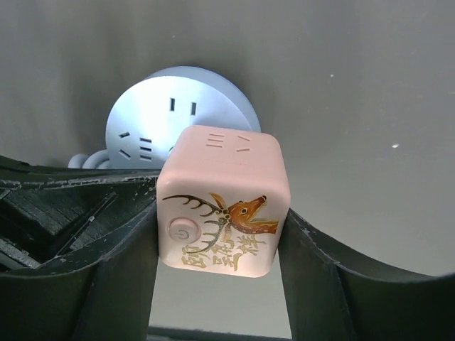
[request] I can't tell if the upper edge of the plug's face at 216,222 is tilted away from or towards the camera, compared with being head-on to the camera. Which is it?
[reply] towards
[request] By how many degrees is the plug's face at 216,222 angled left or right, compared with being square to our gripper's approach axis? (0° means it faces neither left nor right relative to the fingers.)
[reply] left by 3°
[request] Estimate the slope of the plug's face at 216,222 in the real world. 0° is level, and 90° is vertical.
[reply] 7°
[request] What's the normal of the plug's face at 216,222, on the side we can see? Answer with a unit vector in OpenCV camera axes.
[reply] [-0.04, 0.41, -0.91]
